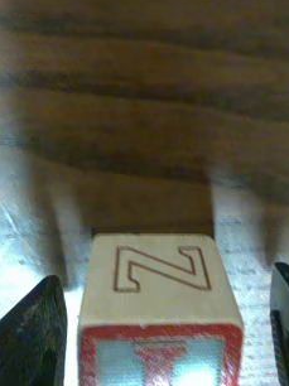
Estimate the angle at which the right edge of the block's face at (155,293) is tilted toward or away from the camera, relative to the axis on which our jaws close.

Away from the camera by 1 deg

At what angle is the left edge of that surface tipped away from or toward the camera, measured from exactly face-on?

Toward the camera by 1 deg

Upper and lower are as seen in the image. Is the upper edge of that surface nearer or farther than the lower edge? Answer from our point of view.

Farther

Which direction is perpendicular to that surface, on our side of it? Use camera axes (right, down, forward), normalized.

x=0.00, y=-0.90, z=-0.44

